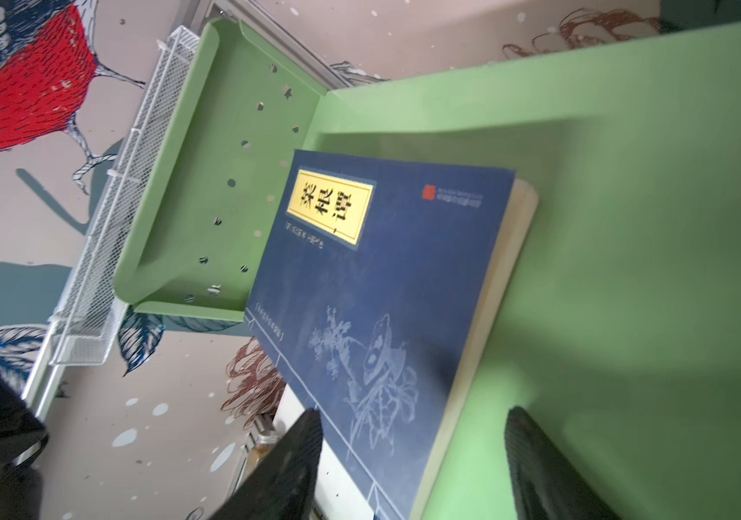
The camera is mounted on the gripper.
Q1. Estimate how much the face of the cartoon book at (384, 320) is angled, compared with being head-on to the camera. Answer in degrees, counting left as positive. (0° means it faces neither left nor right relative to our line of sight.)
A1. 45

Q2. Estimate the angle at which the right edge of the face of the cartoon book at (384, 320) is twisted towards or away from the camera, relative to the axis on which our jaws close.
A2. Towards the camera by 40°.

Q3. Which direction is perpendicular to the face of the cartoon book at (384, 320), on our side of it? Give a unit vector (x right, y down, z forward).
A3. x=-0.74, y=-0.18, z=-0.65

